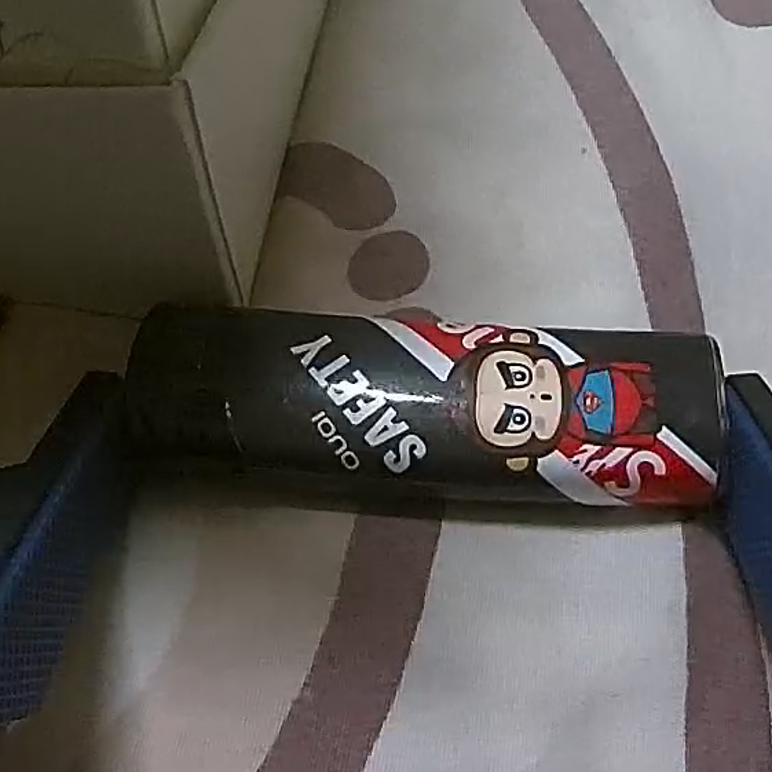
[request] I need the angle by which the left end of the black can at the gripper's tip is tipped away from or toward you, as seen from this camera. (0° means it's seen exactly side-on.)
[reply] 4 degrees away
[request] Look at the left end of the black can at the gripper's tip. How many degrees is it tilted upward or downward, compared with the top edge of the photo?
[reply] 5 degrees up
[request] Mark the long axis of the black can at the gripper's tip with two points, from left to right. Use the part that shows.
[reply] (126, 375) and (726, 426)
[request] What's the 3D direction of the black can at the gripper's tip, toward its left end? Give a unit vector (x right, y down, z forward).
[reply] [-0.99, -0.09, 0.12]
